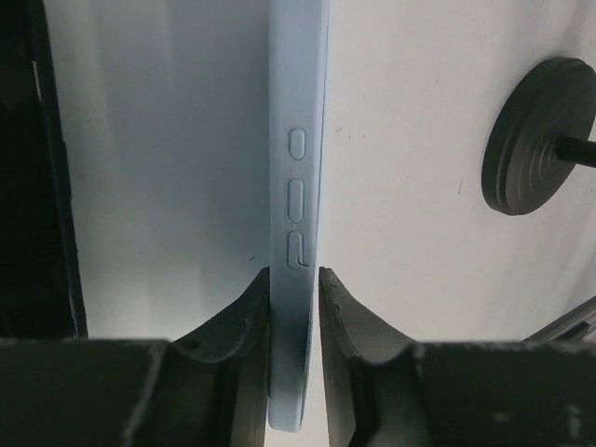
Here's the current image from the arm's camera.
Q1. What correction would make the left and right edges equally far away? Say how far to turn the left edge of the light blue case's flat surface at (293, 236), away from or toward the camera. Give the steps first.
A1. Normal (right, down, forward): (0.03, 0.35, -0.94)
Result: turn it 1 degree away from the camera

